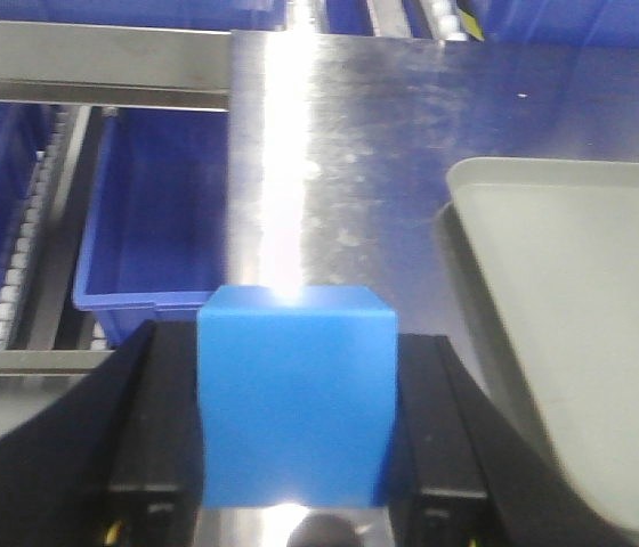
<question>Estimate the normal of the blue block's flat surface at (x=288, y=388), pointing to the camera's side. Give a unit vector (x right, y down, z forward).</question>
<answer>[0.07, 0.39, -0.92]</answer>
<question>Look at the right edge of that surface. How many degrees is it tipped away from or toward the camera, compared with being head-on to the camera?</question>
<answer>1° away.</answer>
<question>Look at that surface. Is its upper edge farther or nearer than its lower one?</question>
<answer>Nearer.</answer>
